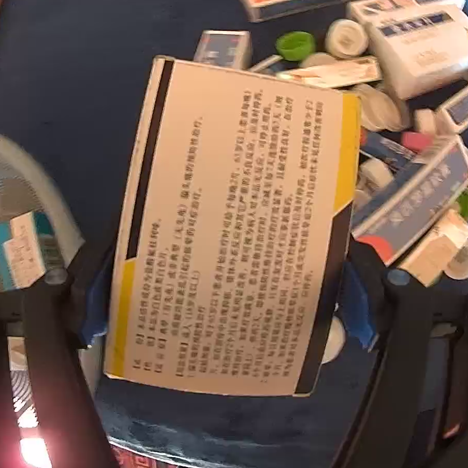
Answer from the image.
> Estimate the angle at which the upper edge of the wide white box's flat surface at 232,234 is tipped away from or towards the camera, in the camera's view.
6 degrees towards
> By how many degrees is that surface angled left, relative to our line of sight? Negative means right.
-5
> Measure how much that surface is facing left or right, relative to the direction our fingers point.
4 degrees right
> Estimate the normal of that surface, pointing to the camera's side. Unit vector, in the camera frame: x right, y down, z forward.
[0.10, 0.10, -0.99]
